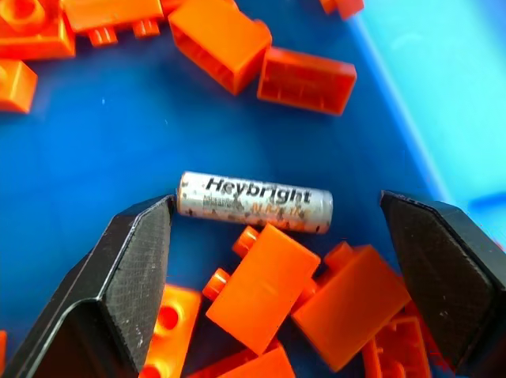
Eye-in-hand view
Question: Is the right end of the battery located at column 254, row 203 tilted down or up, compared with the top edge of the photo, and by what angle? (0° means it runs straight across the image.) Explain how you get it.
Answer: Ends: right column 332, row 213; left column 177, row 192
Result: Down by 8 degrees.

